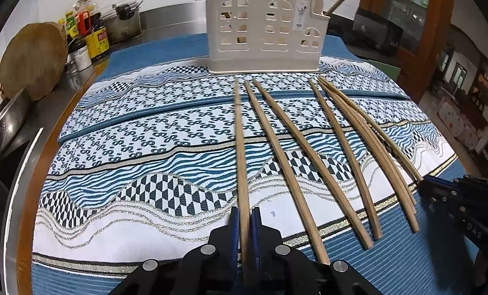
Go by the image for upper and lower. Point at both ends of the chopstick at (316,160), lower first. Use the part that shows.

(369,248) and (252,79)

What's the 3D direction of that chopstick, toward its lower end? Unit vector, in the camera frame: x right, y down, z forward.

(0.36, 0.71, -0.61)

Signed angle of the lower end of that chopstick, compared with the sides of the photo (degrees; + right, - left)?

35

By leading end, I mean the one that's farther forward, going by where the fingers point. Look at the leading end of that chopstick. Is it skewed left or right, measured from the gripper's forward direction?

Left

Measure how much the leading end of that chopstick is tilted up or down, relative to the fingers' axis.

Up by 39°

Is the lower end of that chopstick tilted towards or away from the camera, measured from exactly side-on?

Towards

